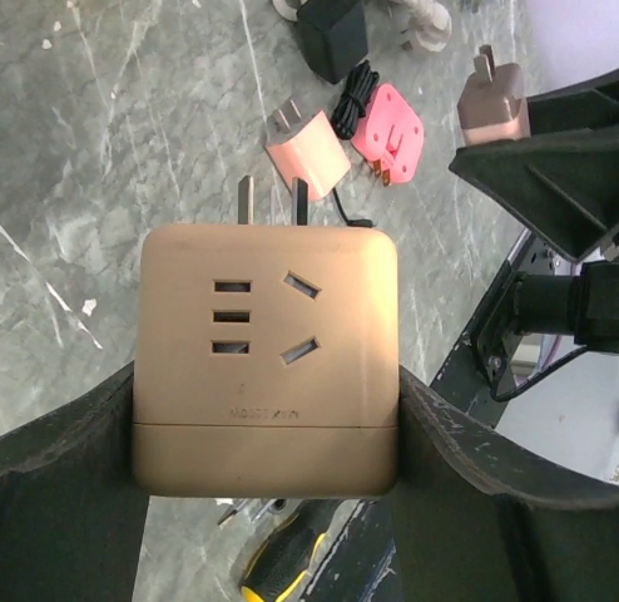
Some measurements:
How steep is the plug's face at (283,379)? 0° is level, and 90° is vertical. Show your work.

Normal (right, down, forward): x=0.04, y=-0.08, z=-1.00
Up: x=0.71, y=0.03, z=-0.70
Result: 44°

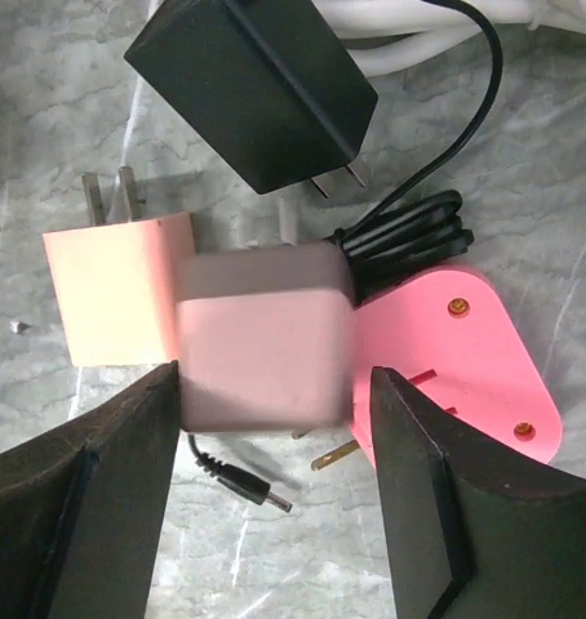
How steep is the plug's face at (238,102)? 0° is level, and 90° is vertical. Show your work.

Normal (right, down, forward): x=-0.30, y=0.80, z=-0.52
Up: x=-0.25, y=0.27, z=-0.93
Result: 39°

